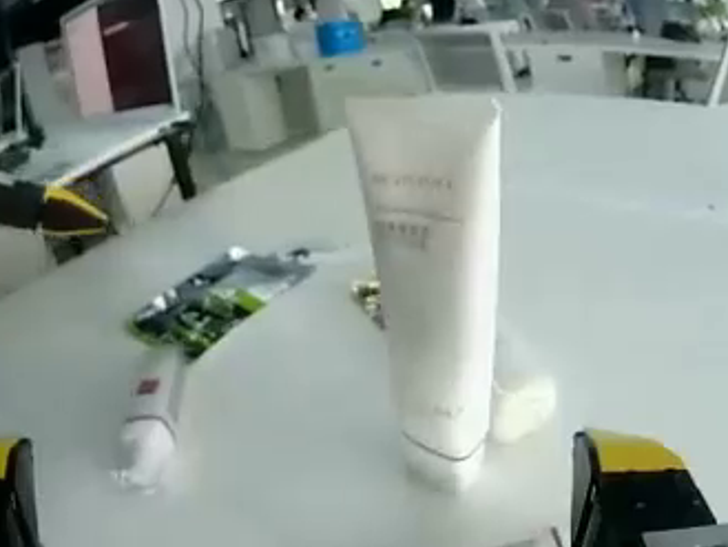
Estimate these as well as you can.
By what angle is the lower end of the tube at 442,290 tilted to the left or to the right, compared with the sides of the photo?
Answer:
3 degrees to the right
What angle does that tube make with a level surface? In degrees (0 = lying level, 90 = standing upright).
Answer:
87 degrees
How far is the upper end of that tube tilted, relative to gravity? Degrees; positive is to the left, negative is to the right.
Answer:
-1
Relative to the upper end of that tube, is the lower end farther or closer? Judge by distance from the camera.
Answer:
Farther
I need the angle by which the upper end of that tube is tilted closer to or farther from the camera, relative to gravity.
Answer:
3 degrees farther from the camera
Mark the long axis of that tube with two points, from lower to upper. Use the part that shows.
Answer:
442,488 and 424,92
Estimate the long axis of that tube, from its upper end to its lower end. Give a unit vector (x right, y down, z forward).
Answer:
x=0.12, y=0.88, z=0.46
